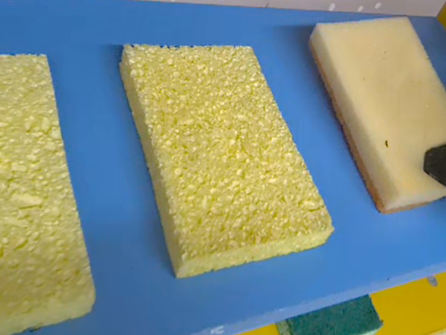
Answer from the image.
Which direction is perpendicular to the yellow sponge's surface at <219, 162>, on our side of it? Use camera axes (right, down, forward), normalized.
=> [0.28, -0.59, -0.76]
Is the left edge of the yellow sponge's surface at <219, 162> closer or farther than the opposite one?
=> closer
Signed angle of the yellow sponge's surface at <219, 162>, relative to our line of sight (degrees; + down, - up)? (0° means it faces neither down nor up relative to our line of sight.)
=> -39
